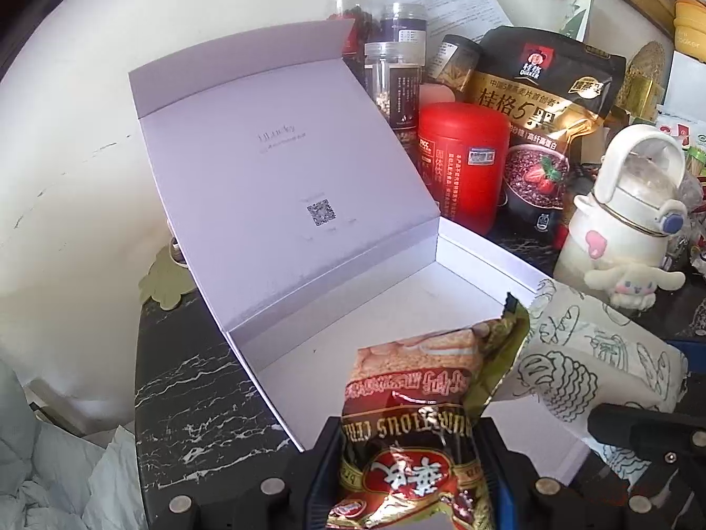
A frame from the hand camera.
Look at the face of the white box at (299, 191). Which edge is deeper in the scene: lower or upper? Upper.
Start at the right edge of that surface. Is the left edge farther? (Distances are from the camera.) No.
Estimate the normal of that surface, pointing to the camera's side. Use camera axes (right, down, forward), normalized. [0.32, -0.26, -0.91]
